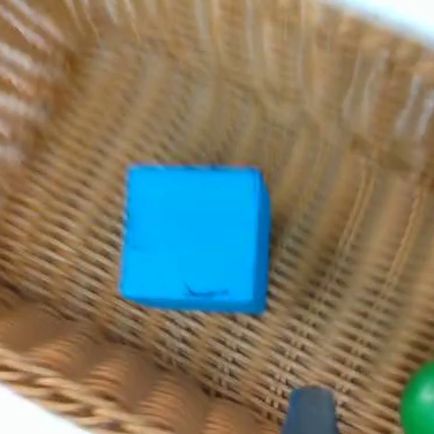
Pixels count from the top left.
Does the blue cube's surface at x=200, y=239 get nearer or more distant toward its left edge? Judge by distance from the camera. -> more distant
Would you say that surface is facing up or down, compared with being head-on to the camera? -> up
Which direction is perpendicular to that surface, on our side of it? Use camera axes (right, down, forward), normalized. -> (-0.16, -0.19, -0.97)
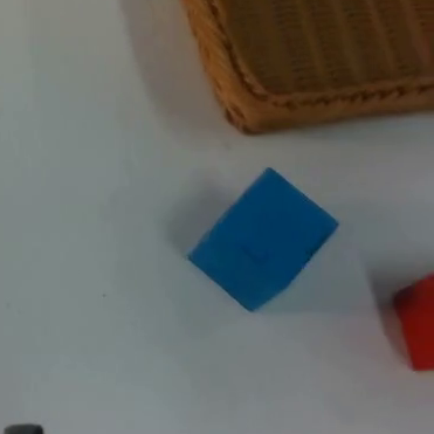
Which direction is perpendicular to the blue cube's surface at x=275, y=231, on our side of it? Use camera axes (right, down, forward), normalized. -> (0.27, -0.39, -0.88)
